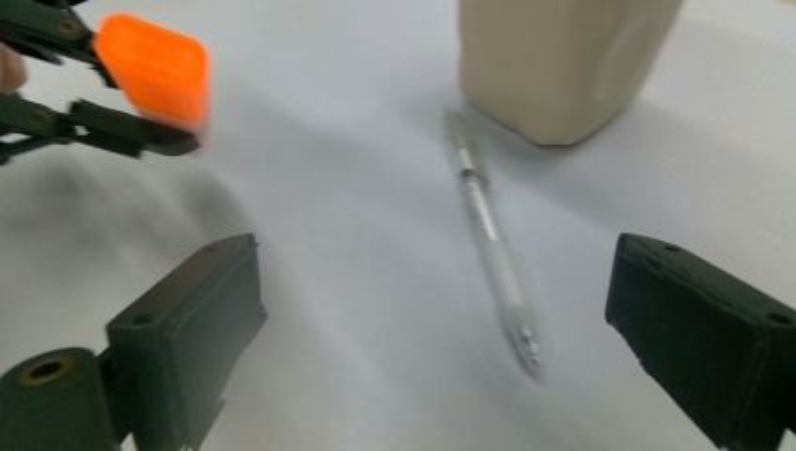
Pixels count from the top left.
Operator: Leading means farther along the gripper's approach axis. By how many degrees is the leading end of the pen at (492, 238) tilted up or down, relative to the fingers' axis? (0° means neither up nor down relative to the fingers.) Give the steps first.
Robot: Ends: upper (451, 110); lower (535, 375)
Axis, lower to upper (right, down, forward): x=-0.15, y=-0.83, z=0.54
Fingers: x=-0.01, y=-0.31, z=0.95
Result: 39 deg up
